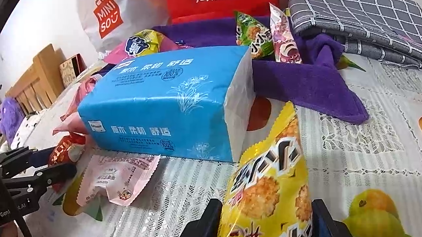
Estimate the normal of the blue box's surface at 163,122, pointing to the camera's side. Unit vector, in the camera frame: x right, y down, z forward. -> x=-0.31, y=0.60, z=-0.74
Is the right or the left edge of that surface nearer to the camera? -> The right edge
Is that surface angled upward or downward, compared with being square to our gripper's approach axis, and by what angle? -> Downward by 31 degrees
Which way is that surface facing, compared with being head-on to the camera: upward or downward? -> Downward
